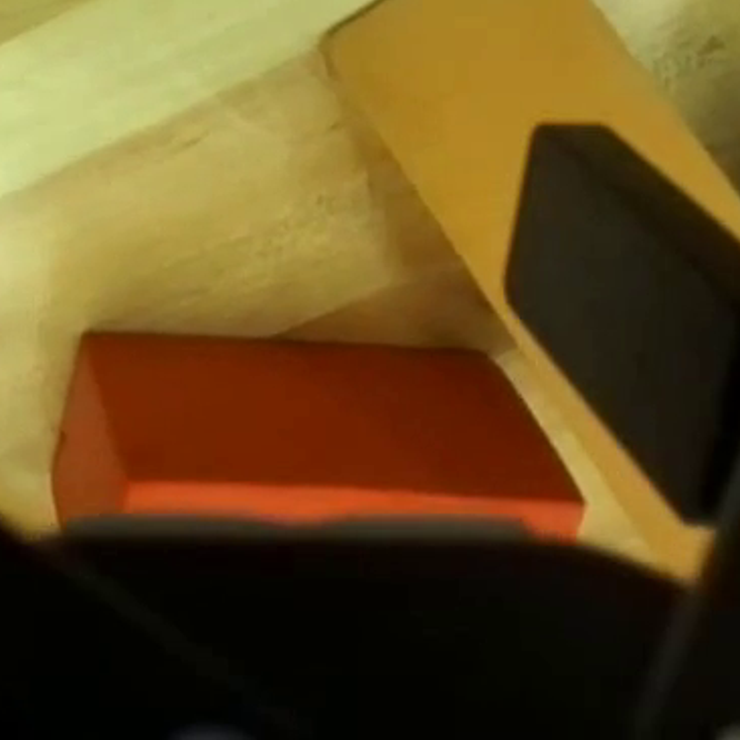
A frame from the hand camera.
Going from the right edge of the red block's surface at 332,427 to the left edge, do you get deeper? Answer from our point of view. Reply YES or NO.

NO

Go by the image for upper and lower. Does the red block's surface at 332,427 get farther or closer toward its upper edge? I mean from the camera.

farther

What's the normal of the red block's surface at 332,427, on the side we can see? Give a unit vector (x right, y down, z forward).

(0.25, -0.75, -0.61)

